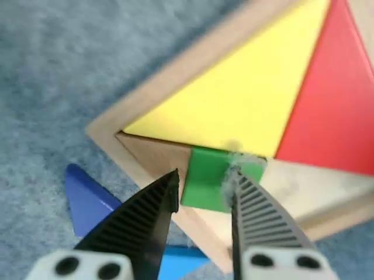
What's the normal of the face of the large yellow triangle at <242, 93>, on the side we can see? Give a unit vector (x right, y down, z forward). (-0.05, 0.48, -0.88)
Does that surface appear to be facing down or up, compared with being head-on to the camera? Down
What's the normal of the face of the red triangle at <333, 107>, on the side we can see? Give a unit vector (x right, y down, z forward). (-0.05, 0.48, -0.88)
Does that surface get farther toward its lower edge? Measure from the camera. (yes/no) Yes
